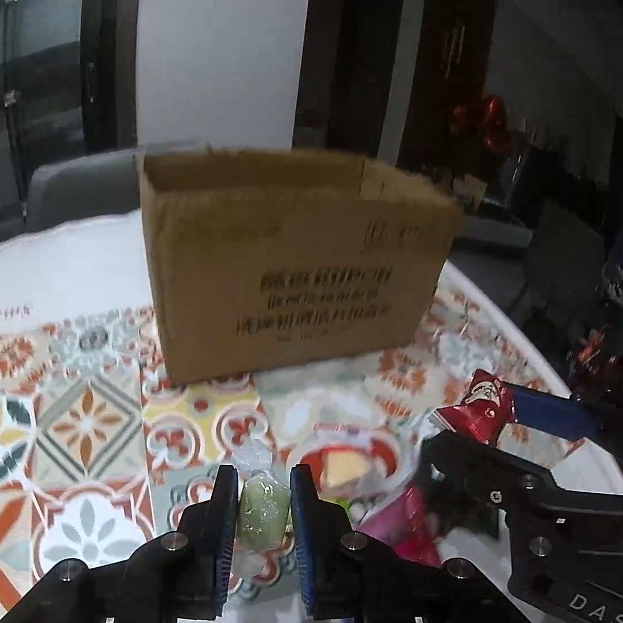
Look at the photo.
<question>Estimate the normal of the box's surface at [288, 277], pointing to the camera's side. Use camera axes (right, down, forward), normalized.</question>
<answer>x=0.39, y=0.61, z=-0.69</answer>
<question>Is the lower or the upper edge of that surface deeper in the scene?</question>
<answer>the lower edge</answer>
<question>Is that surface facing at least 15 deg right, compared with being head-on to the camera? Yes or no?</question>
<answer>yes</answer>
